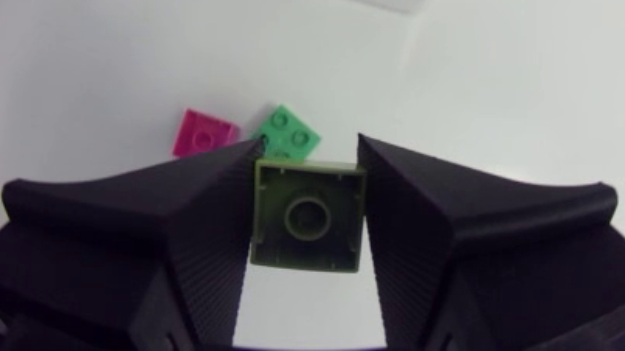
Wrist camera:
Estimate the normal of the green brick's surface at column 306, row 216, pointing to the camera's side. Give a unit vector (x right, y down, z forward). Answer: [-0.09, 0.25, -0.96]
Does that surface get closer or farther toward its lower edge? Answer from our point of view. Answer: Farther.
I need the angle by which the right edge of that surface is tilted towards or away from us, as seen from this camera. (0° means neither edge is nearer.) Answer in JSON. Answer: {"direction": "towards", "degrees": 6}
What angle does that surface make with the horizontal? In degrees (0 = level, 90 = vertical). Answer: 15°.
